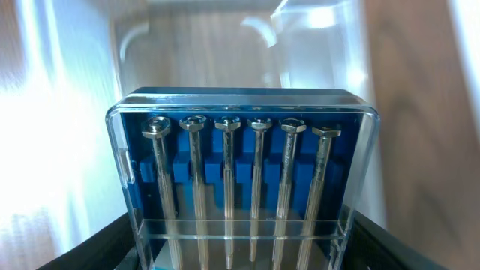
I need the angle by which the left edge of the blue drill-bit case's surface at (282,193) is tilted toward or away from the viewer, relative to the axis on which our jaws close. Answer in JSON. {"direction": "away", "degrees": 1}
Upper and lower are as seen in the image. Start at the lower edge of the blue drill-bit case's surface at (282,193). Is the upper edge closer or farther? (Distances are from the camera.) closer
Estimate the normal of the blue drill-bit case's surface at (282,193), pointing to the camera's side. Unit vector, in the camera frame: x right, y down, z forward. x=-0.01, y=0.37, z=-0.93
